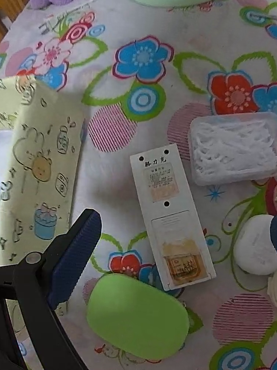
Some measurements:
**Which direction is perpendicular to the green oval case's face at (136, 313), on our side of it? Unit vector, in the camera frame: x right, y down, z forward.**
(-0.26, -0.27, -0.93)

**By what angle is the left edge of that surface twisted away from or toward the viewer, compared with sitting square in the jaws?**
5 degrees away

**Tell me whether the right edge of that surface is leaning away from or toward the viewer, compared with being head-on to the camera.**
toward

